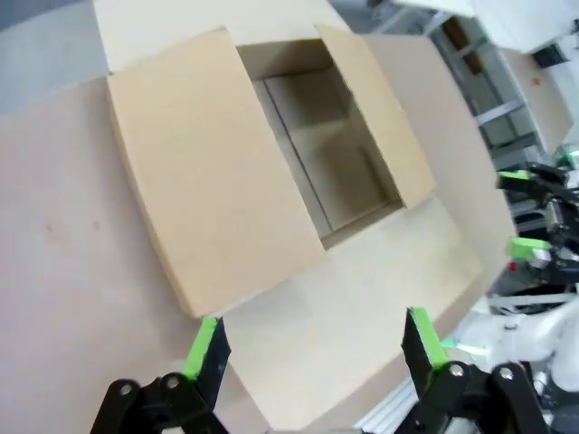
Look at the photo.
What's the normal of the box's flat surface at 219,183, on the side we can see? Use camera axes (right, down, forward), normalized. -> x=0.10, y=-0.07, z=-0.99
